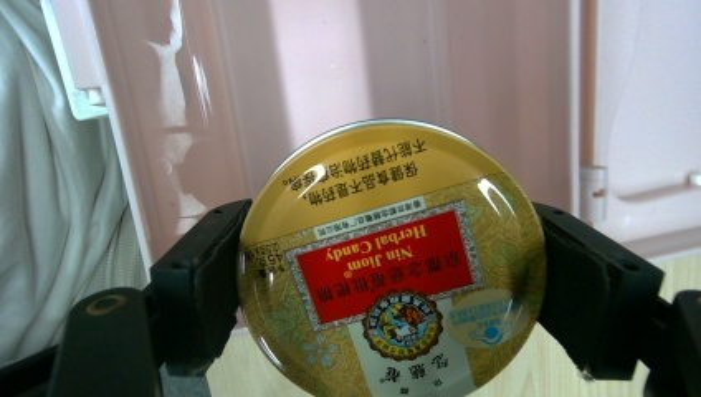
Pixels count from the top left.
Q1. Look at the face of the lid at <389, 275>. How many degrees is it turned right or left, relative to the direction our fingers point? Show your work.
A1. Normal (right, down, forward): (-0.01, 0.21, -0.98)
Fingers: (-0.01, -0.31, 0.95)
Result: 1 degree left

